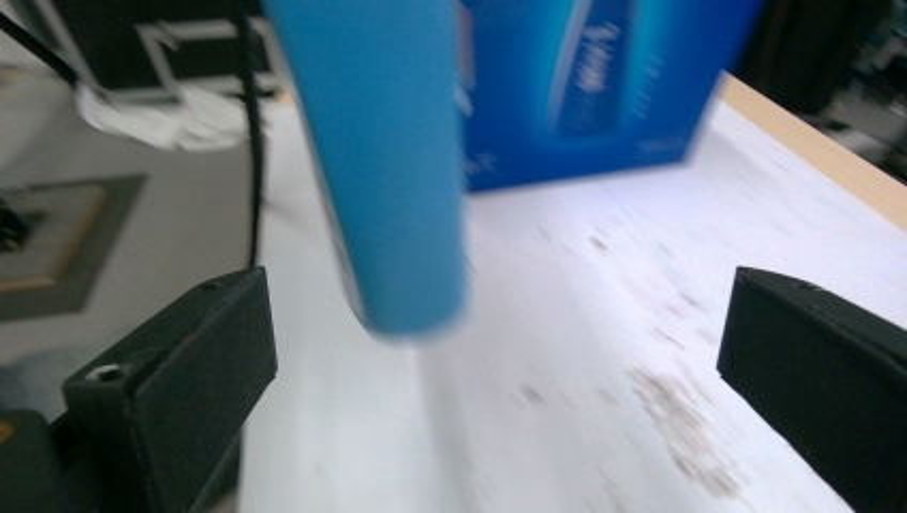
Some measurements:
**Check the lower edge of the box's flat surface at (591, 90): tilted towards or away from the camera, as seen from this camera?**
away

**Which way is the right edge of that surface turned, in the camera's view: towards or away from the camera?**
away

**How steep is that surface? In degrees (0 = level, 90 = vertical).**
89 degrees

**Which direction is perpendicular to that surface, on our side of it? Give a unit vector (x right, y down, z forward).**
x=0.21, y=0.70, z=-0.68

